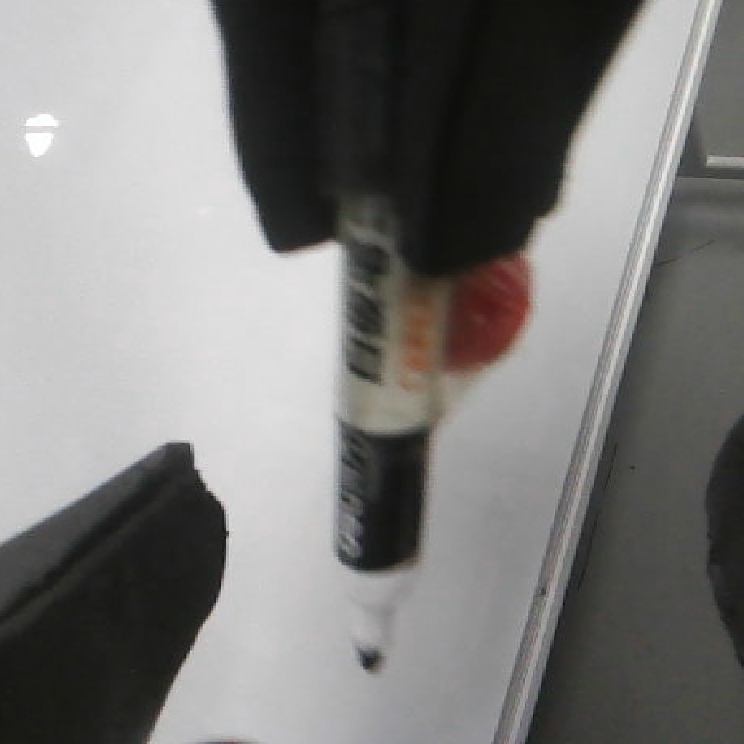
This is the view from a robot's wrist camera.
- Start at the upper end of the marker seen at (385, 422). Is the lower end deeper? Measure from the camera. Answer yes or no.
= Yes.
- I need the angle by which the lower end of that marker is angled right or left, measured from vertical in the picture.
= 2° left.
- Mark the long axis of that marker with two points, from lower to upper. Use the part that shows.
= (374, 669) and (395, 196)
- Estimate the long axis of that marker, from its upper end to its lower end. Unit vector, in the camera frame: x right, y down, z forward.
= (-0.02, 0.80, 0.60)
